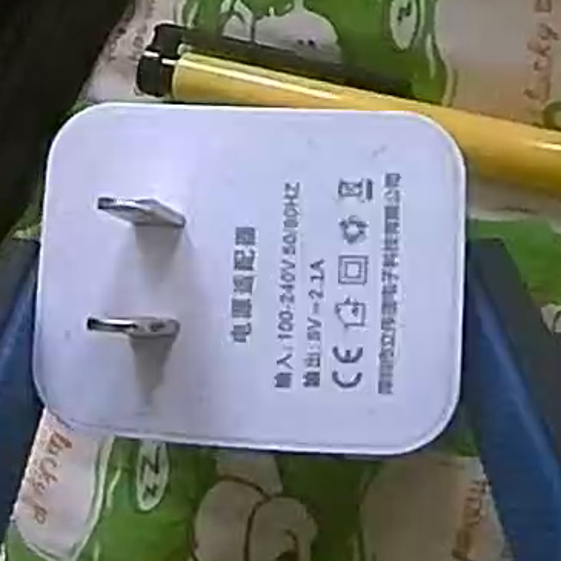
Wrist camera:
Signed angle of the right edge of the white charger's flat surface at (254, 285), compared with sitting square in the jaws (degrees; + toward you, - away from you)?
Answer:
7
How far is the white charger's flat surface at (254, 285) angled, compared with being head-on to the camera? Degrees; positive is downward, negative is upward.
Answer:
-1
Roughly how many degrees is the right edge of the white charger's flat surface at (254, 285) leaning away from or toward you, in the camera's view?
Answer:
7° toward
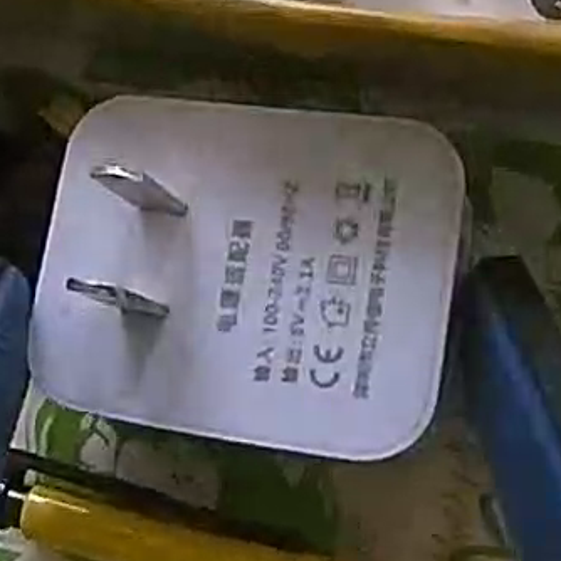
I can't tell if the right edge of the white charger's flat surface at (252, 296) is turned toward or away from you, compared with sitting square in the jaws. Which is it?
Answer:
toward
